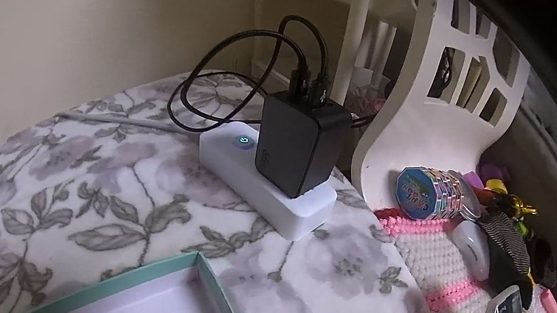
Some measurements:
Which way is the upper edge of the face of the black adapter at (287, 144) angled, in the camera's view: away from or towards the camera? Towards.
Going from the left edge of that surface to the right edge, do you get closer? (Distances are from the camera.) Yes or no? Yes.
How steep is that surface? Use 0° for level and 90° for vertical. 89 deg.
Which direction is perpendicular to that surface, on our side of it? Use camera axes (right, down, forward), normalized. (-0.65, 0.36, -0.67)
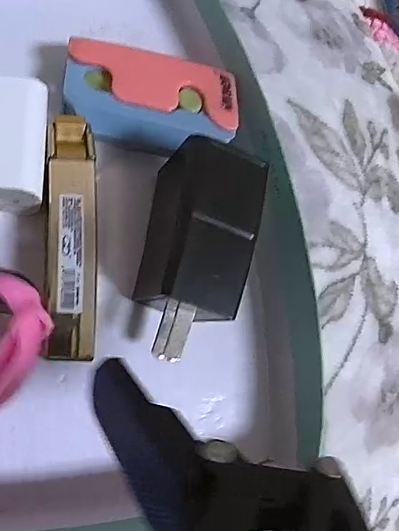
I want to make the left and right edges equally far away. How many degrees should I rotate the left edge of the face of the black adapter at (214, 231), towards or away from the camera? Turn it 26 deg away from the camera.
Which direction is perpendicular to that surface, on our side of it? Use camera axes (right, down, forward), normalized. (0.41, -0.07, -0.91)
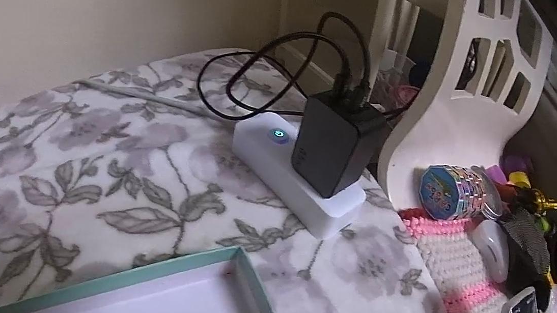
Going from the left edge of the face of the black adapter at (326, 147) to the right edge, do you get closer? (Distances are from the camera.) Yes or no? Yes.
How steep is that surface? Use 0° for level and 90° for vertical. 89 deg.
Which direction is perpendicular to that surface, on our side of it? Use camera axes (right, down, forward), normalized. (-0.69, 0.37, -0.62)
